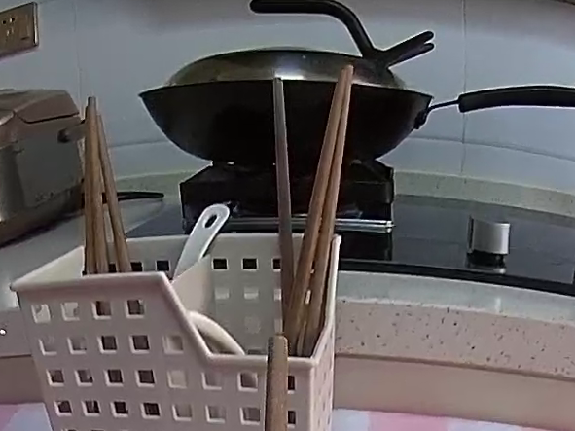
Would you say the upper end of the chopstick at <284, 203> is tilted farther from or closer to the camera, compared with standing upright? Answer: farther
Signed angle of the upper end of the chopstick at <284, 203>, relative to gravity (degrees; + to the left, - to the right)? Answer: 0
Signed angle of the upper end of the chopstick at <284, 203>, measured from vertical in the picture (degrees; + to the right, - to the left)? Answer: -3
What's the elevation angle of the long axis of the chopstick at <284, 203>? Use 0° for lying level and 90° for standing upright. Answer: 68 degrees
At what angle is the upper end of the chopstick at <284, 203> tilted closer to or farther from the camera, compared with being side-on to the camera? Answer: farther by 15 degrees
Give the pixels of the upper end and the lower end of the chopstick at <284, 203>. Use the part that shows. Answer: <277, 78> and <289, 331>
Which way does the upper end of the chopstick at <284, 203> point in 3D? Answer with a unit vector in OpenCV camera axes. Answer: x=-0.04, y=-0.97, z=0.23
